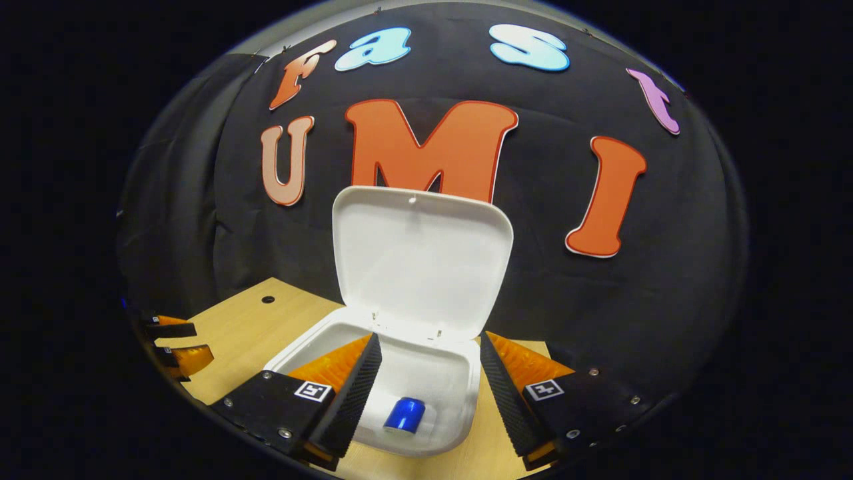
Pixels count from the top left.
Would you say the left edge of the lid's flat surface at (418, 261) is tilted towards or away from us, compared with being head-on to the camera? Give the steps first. Normal (right, down, forward): (-0.22, 0.38, -0.90)
Result: away
